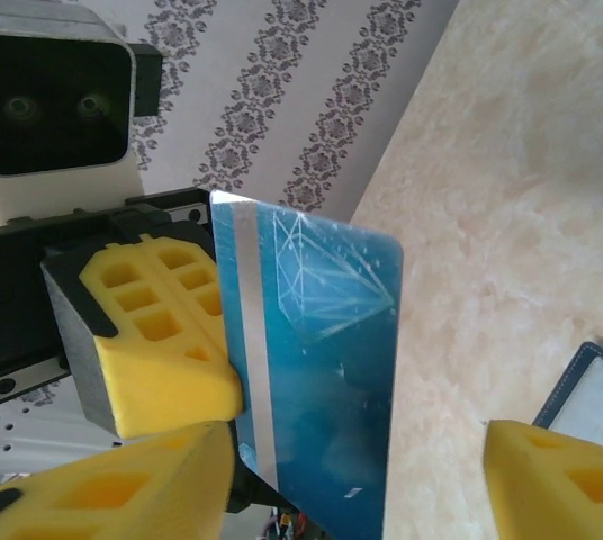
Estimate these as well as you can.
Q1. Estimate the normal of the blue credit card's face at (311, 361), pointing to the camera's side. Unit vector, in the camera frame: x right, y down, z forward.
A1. x=-0.71, y=0.29, z=-0.65

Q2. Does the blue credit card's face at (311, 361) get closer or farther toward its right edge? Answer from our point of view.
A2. closer

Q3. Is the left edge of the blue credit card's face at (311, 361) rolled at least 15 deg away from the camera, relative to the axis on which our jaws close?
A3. yep

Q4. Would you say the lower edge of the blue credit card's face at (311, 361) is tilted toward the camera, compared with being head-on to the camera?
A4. nope

